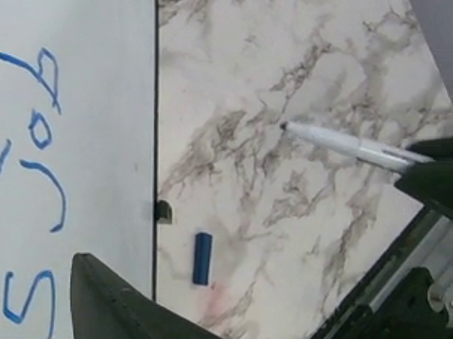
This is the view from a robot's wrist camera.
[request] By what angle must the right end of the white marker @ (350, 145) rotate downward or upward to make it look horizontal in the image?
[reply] turn it up by 17 degrees
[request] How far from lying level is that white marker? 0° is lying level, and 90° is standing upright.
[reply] 38 degrees
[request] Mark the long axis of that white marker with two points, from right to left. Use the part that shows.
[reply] (427, 169) and (281, 124)
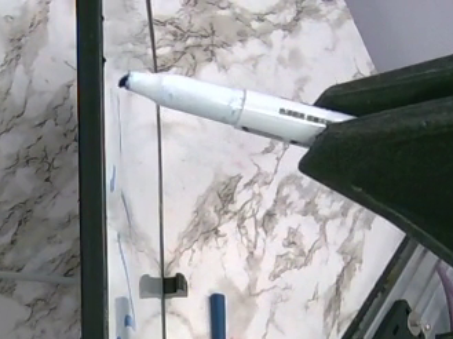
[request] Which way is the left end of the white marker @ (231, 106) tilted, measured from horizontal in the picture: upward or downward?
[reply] up
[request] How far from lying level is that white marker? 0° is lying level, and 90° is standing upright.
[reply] 35 degrees
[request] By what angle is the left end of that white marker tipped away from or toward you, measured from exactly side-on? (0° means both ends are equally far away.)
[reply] 0 degrees
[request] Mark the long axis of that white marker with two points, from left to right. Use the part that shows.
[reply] (120, 76) and (344, 137)
